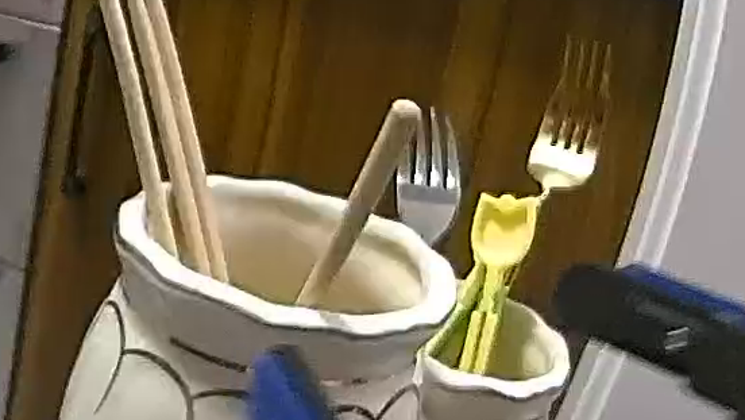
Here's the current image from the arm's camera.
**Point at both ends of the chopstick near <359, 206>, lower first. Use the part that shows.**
<302, 309> and <412, 102>

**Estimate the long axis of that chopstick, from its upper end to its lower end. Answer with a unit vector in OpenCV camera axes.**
(-0.37, 0.65, 0.66)

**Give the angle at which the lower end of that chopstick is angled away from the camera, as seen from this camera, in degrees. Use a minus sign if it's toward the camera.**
43

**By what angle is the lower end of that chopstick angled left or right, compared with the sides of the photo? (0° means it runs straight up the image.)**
28° left

